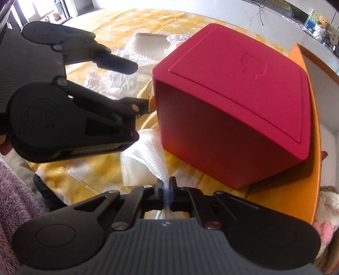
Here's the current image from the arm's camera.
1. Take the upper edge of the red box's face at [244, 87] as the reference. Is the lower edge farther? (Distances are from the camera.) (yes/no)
no
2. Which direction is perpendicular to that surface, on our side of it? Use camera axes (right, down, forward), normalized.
[-0.01, -0.39, -0.92]
